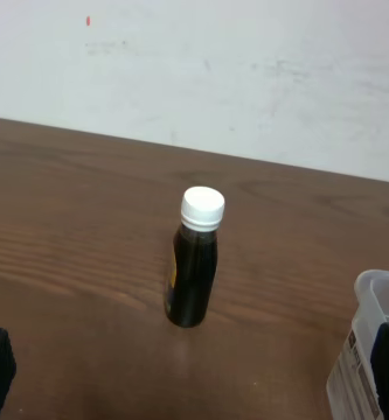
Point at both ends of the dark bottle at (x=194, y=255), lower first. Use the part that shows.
(x=181, y=327) and (x=207, y=186)

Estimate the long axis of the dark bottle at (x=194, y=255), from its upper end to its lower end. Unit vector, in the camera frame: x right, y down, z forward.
(-0.15, 0.89, 0.44)

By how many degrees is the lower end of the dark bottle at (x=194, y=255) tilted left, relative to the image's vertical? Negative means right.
10

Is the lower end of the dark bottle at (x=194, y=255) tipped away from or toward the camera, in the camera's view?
Away from the camera

